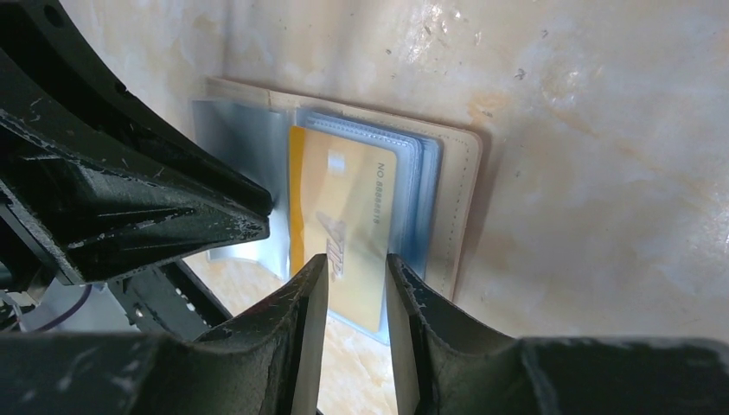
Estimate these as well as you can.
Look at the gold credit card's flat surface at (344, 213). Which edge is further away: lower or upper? lower
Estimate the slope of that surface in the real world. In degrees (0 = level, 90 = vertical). 2°
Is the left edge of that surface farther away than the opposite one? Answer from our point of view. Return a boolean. true
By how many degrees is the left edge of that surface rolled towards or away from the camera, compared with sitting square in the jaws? away by 35°
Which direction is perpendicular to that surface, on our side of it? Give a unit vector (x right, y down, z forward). (-0.58, 0.32, -0.75)
